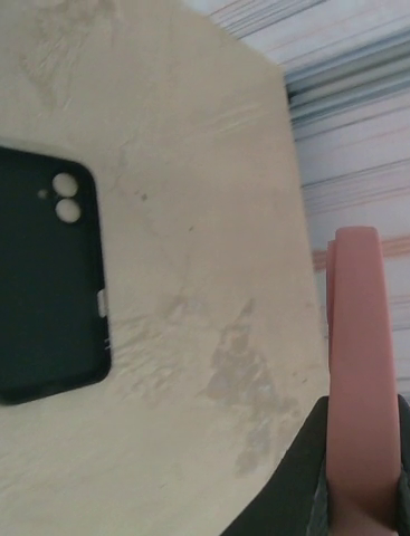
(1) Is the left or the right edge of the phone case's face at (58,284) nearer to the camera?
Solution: The left edge.
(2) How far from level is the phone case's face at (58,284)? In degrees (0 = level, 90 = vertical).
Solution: 0°.
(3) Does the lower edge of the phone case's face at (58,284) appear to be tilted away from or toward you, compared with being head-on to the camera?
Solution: Toward me.
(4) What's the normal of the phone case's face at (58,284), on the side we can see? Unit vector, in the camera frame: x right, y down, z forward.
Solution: (0.74, -0.14, -0.65)
